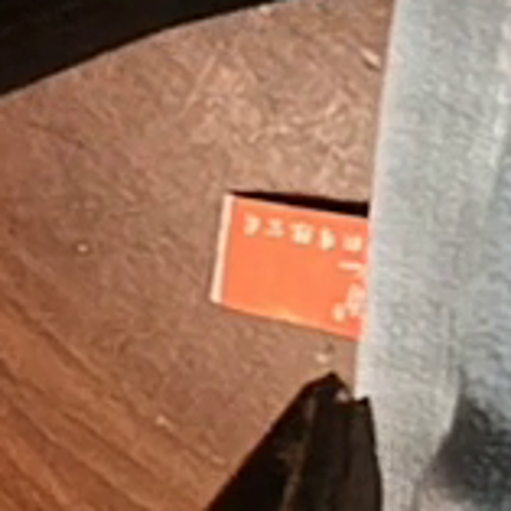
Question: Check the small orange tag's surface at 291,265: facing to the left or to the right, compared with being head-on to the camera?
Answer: To the left.

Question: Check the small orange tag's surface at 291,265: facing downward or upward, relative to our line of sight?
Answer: Downward.

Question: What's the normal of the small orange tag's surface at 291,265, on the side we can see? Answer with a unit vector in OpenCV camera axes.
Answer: [-0.55, 0.20, -0.81]

